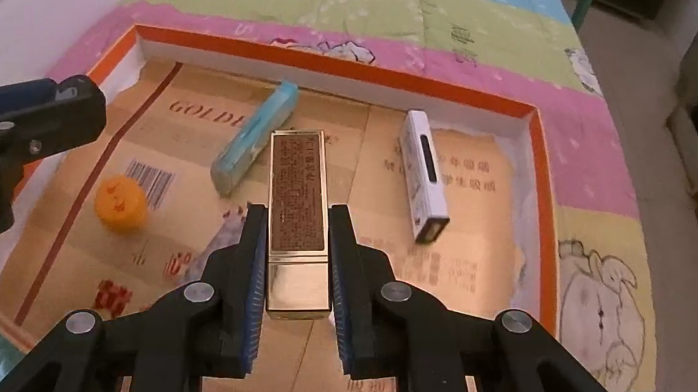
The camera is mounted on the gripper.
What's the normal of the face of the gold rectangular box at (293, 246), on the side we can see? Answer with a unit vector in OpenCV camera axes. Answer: x=0.08, y=-0.37, z=-0.92
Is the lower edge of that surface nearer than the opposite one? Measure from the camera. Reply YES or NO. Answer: YES
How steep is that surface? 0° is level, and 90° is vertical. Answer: 10 degrees
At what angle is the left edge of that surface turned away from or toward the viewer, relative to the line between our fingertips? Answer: away from the viewer by 2 degrees
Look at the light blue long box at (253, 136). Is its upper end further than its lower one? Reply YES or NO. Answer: YES
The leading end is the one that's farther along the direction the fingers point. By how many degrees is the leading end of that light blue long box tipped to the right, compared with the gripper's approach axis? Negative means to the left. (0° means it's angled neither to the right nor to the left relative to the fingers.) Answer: 28
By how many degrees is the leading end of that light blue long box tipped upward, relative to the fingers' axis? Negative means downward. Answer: 29
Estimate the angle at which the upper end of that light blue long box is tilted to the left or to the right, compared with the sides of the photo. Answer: to the right by 37 degrees
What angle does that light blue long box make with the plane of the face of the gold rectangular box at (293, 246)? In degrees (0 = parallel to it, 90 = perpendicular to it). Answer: 12 degrees
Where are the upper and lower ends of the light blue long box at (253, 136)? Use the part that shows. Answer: (294, 83) and (213, 190)
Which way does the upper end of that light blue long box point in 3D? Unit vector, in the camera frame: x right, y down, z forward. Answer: x=0.35, y=-0.75, z=0.56
